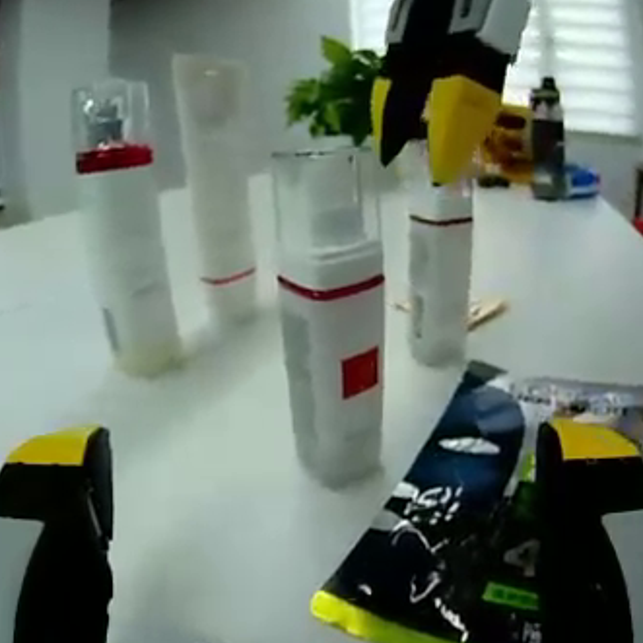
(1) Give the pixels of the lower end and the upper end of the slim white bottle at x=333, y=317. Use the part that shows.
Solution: x=344, y=484 and x=320, y=150
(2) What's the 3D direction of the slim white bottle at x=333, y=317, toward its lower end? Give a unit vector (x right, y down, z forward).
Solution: x=0.08, y=0.92, z=0.38
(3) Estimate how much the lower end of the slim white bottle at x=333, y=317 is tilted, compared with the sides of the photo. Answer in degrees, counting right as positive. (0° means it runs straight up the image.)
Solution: 4
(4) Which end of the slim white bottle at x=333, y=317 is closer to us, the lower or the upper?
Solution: Upper.
